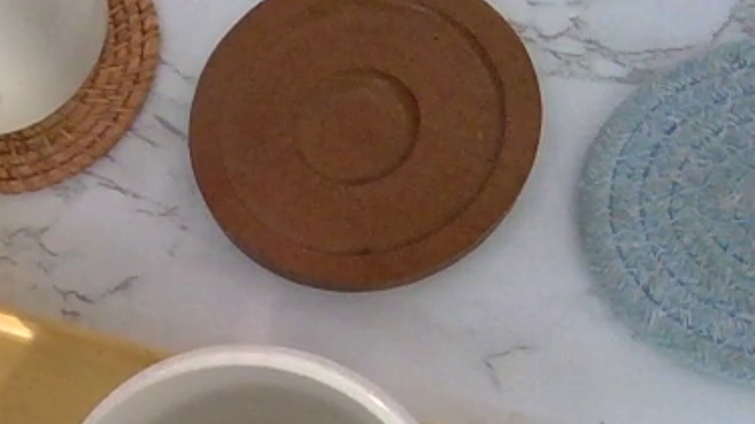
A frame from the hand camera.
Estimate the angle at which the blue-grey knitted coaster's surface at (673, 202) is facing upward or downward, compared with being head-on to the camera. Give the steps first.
Normal (right, down, forward): x=0.02, y=-0.33, z=-0.94
Result: Up by 20°.
